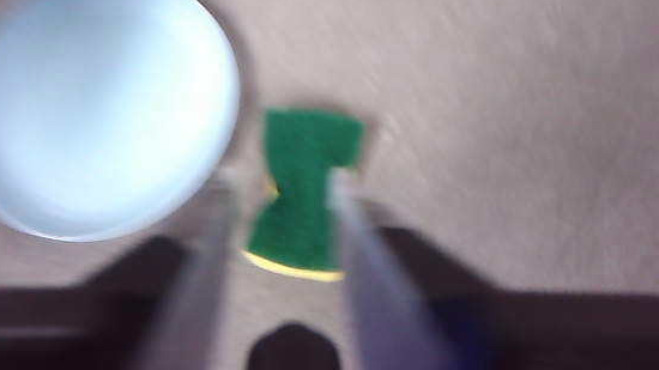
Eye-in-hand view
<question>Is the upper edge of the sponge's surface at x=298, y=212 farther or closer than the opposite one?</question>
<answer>Farther.</answer>
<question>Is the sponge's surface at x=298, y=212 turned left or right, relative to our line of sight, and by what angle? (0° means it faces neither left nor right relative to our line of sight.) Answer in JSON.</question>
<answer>{"direction": "left", "degrees": 7}</answer>
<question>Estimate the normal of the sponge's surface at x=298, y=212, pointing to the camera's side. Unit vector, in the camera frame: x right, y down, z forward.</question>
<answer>[-0.06, -0.19, -0.98]</answer>
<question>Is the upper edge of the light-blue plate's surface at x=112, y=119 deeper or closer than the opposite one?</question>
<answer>Deeper.</answer>
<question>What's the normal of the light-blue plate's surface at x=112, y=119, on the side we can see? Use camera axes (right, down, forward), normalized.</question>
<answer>[0.02, -0.14, -0.99]</answer>
